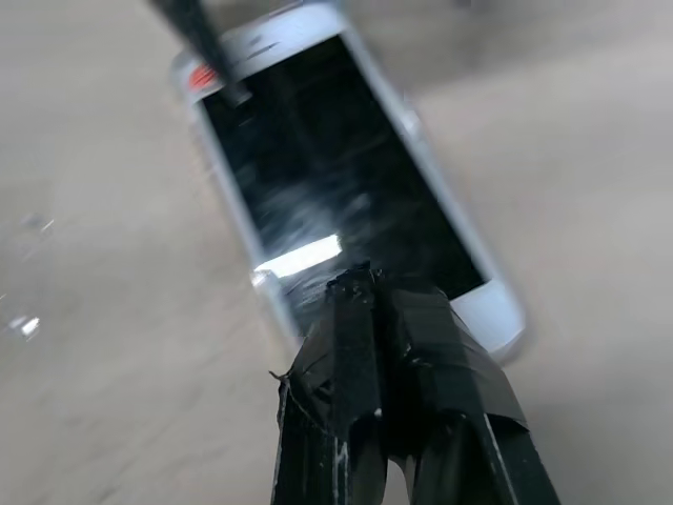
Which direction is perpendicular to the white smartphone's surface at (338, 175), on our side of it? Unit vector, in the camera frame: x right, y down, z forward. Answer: [0.02, -0.27, -0.96]
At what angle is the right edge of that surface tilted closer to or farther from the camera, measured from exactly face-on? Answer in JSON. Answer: {"direction": "farther", "degrees": 1}
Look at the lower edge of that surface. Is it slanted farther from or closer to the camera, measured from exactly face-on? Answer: closer
